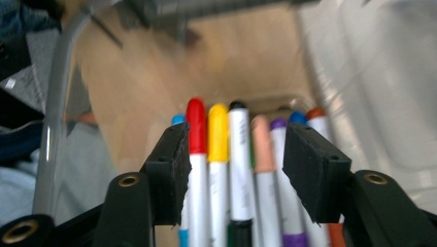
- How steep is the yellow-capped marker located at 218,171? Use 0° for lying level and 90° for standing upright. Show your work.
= Ends: upper 218,104; lower 218,246
Axis, lower to upper (right, down, forward): x=0.00, y=-0.97, z=0.23
Up: x=-0.26, y=-0.22, z=-0.94
Result: 0 degrees
